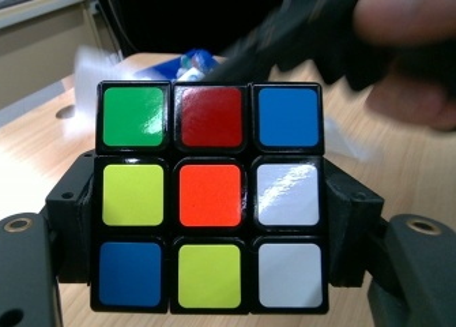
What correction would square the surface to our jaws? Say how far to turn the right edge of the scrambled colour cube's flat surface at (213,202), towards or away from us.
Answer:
turn it 2° away from us
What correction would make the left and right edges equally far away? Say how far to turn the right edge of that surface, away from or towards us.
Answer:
turn it 7° towards us
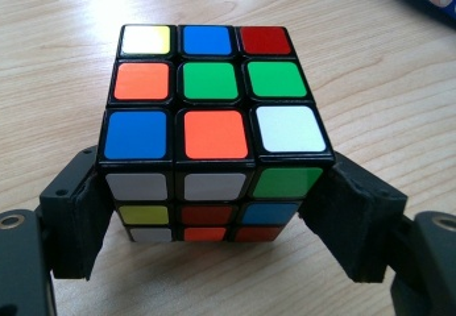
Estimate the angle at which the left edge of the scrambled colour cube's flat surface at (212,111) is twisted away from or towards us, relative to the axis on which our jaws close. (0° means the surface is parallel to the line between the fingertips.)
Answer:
1° away
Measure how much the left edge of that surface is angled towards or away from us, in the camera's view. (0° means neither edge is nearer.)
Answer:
7° towards
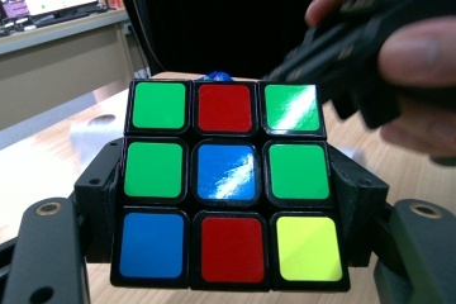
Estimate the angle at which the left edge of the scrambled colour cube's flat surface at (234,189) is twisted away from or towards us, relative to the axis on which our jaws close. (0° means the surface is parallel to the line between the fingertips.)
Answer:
2° away
